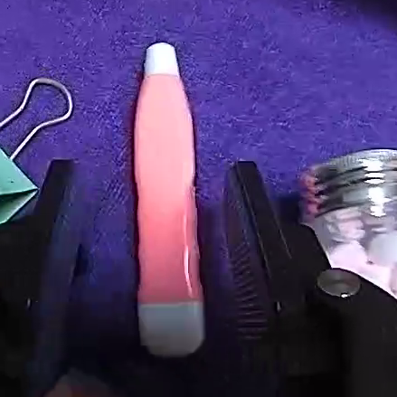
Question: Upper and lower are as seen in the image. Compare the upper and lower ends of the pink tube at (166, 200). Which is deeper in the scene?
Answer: The upper end.

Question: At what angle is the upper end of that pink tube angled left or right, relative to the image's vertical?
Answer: Left by 2 degrees.

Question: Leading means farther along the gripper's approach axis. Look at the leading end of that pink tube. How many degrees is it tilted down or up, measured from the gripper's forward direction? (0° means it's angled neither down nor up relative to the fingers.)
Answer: Up by 44 degrees.

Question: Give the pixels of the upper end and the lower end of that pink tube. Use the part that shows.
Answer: (160, 43) and (171, 356)

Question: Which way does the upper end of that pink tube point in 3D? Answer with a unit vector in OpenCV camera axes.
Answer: x=-0.06, y=-0.97, z=0.25

